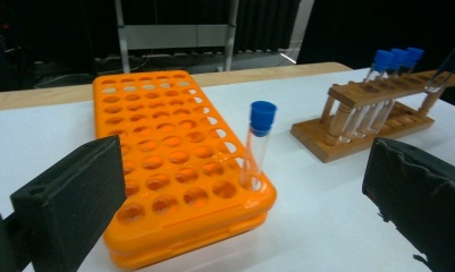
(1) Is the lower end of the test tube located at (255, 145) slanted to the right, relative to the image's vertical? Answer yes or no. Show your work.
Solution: Ends: lower (248, 189); upper (263, 101)
Result: No.
